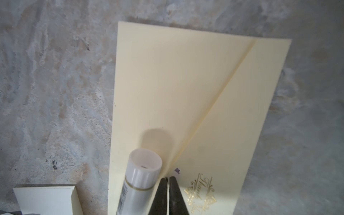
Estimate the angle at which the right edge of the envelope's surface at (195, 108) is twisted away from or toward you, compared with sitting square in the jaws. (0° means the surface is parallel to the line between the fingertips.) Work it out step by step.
Normal (right, down, forward): x=-0.18, y=0.10, z=-0.98
Line between the fingertips: x=1.00, y=0.00, z=0.06
Result: Toward by 14°
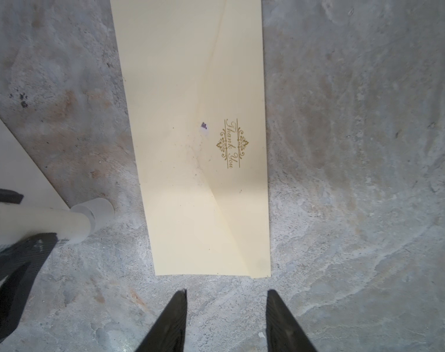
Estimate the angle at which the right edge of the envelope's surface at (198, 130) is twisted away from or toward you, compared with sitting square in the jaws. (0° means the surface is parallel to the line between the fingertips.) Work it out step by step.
Normal (right, down, forward): x=-0.12, y=0.13, z=-0.98
Line between the fingertips: x=1.00, y=0.00, z=0.01
Result: Toward by 7°
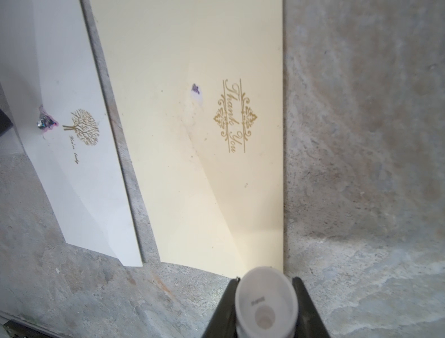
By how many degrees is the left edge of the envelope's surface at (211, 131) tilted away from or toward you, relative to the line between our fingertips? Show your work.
Normal (right, down, forward): x=-0.48, y=0.27, z=-0.83
Line between the fingertips: x=0.98, y=-0.01, z=-0.19
Result: Away by 18°
